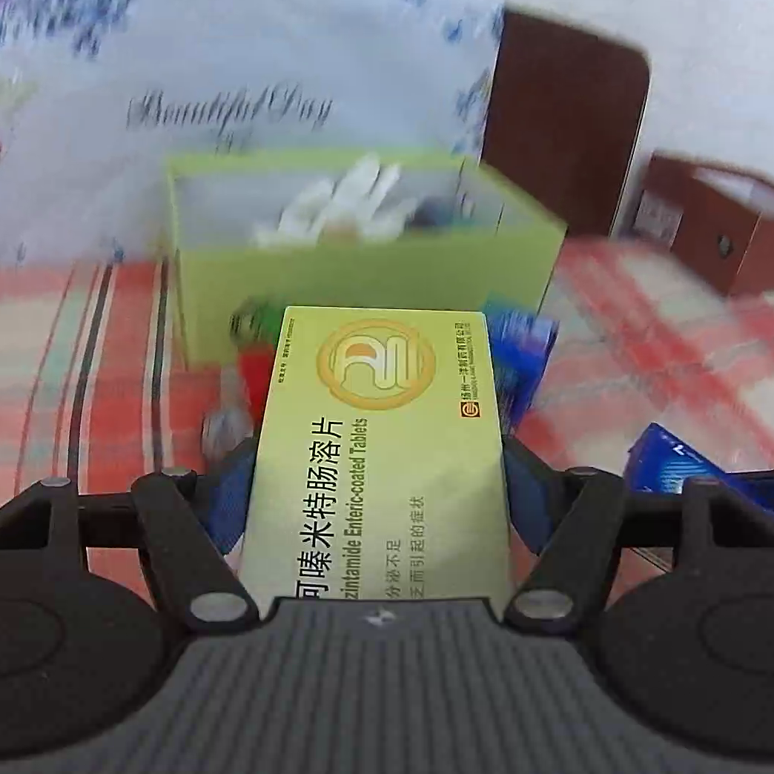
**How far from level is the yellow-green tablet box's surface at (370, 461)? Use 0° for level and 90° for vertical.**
12 degrees

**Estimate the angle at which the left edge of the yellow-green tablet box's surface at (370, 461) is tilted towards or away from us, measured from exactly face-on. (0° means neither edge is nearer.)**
0 degrees

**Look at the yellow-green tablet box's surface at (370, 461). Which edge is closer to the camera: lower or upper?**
lower

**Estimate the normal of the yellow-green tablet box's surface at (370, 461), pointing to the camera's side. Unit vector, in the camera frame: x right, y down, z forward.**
x=0.02, y=-0.61, z=-0.79

